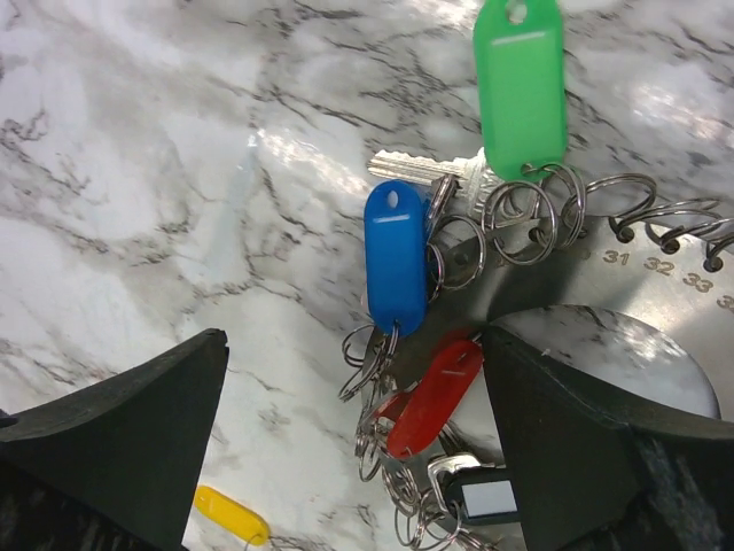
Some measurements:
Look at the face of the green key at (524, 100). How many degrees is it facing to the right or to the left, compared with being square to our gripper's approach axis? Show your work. Normal (right, down, forward): (-0.25, 0.32, -0.91)
Fingers: (0.00, -0.76, 0.65)
Result: Left by 17 degrees
